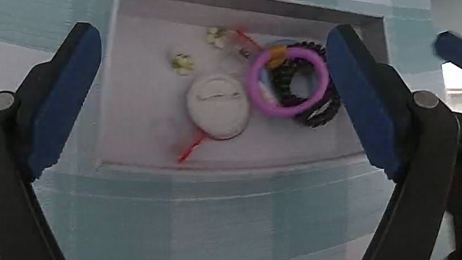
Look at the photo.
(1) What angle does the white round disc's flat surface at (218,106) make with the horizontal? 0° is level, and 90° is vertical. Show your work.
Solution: Normal (right, down, forward): (0.44, 0.02, -0.90)
Up: (0.40, 0.00, -0.92)
Result: 2 degrees
